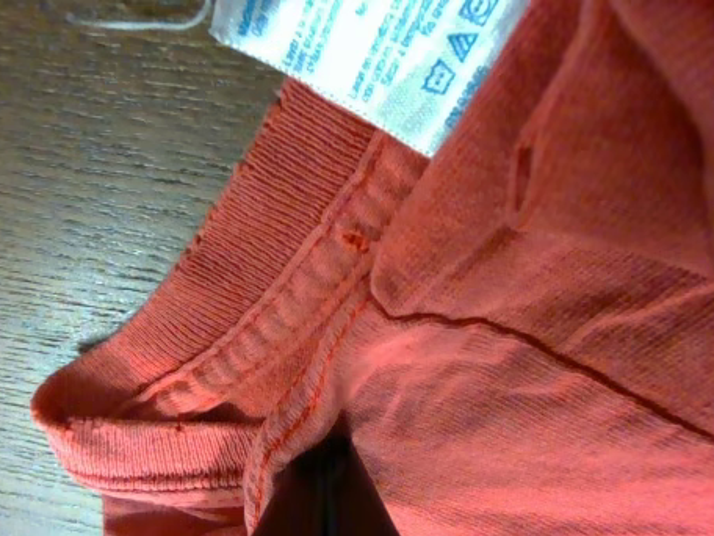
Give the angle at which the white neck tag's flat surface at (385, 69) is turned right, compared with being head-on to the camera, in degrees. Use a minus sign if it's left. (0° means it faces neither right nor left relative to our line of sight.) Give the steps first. Normal (right, down, forward): [-0.27, 0.47, -0.84]
Result: -13
